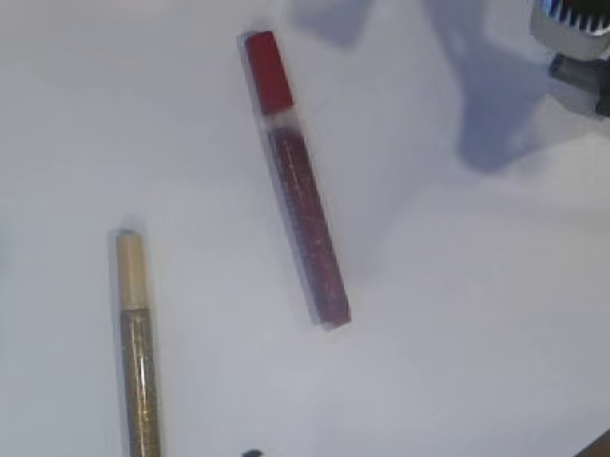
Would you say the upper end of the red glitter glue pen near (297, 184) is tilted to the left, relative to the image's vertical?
Yes.
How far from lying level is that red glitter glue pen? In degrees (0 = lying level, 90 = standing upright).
2°.
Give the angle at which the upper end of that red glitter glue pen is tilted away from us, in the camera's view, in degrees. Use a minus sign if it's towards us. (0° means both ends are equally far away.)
0
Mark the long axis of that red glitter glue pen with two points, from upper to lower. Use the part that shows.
(256, 32) and (336, 326)
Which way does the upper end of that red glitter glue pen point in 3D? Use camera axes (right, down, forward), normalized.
x=-0.27, y=-0.96, z=-0.05
